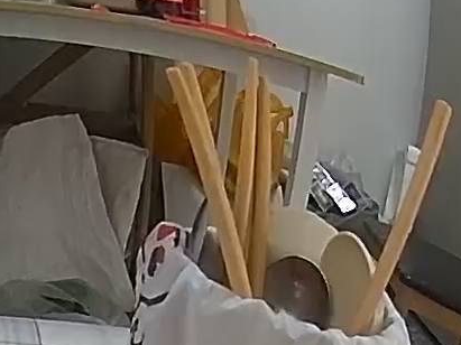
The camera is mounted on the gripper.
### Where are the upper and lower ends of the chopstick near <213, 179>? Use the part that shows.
<176, 64> and <241, 297>

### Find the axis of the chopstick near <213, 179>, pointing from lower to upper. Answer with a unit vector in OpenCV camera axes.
(-0.20, -0.92, -0.34)

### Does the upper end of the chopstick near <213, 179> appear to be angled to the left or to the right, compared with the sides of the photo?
left

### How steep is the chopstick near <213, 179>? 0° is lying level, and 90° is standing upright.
65°

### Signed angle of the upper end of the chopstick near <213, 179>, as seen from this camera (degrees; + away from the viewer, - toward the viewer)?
-21

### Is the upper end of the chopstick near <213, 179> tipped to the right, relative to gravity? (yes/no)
no

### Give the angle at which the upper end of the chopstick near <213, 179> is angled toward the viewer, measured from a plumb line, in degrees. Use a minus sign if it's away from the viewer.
11

